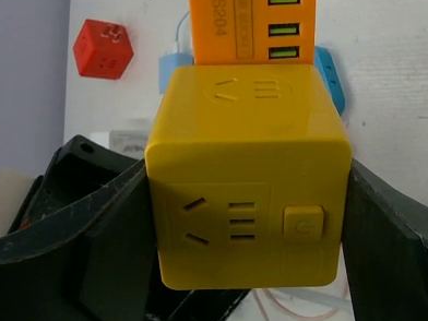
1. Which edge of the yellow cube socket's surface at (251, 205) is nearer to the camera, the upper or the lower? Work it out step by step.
Normal (right, down, forward): [-0.07, 0.50, -0.87]
Result: upper
